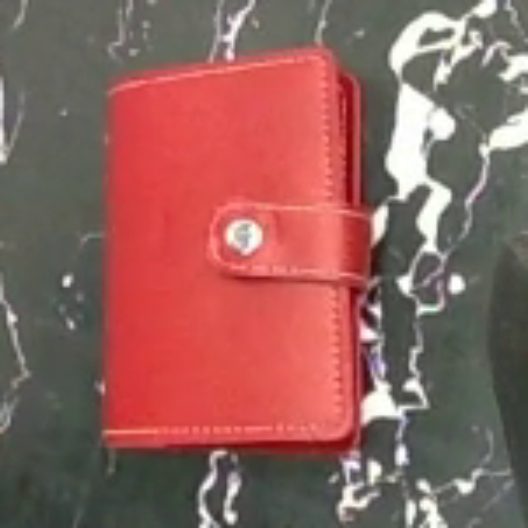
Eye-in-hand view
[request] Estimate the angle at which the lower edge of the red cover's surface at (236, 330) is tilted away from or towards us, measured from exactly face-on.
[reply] towards by 5 deg
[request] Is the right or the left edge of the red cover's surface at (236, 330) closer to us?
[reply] right
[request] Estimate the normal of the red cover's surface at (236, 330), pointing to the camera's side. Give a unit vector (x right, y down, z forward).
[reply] [-0.40, -0.12, -0.91]
